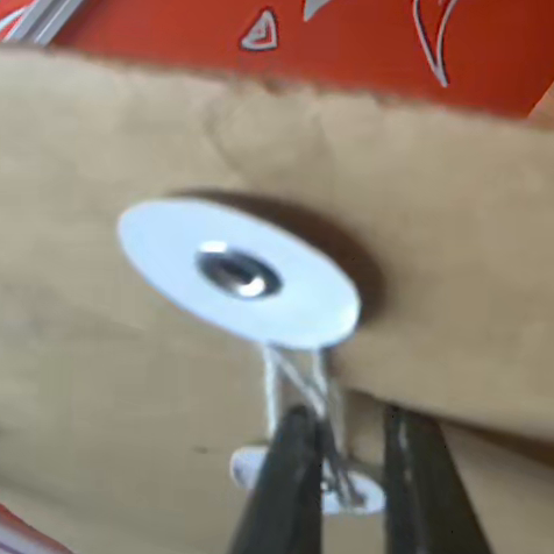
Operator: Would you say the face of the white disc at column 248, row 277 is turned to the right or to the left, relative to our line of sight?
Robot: to the left
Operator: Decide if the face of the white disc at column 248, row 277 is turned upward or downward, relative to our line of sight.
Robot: downward
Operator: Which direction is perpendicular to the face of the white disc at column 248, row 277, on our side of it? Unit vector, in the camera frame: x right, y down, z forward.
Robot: (-0.30, 0.81, -0.51)
